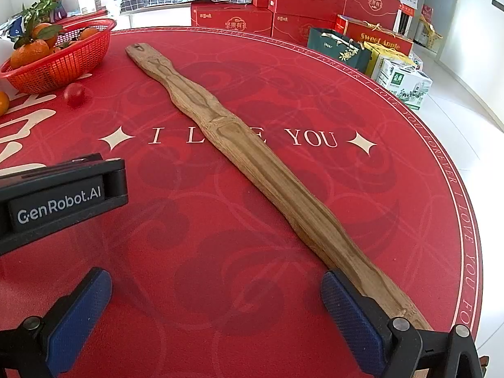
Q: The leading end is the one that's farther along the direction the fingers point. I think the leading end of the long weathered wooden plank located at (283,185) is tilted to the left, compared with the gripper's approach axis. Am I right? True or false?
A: True
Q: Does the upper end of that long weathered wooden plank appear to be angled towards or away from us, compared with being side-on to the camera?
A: Away
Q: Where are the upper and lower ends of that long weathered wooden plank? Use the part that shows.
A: (126,47) and (418,342)
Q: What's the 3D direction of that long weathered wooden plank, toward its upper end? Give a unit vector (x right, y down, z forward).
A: (-0.61, -0.66, 0.44)
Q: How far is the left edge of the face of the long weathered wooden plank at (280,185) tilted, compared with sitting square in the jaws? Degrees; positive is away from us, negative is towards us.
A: 2
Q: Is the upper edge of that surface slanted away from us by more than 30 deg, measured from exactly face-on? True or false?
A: True
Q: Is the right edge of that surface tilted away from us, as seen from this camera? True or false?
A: True
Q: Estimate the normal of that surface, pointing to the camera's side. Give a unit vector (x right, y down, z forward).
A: (0.09, -0.61, -0.79)
